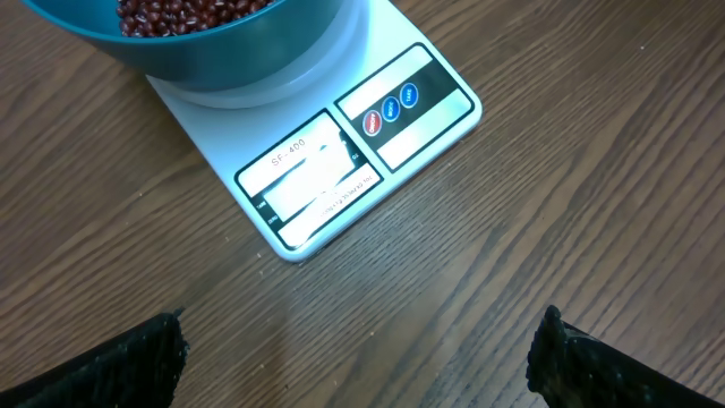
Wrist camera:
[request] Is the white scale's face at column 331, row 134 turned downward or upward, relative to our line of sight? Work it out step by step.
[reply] Normal (right, down, forward): x=0.03, y=-0.18, z=-0.98
Result: Up
